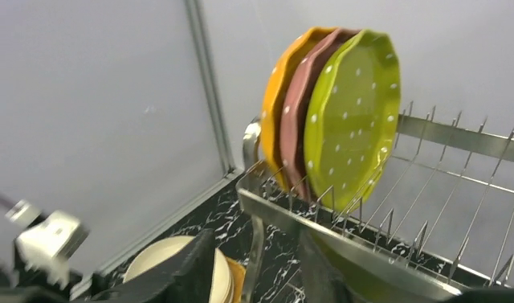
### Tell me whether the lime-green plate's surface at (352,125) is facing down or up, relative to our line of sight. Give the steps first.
Normal (right, down, forward): x=0.74, y=0.17, z=-0.66
Result: Down

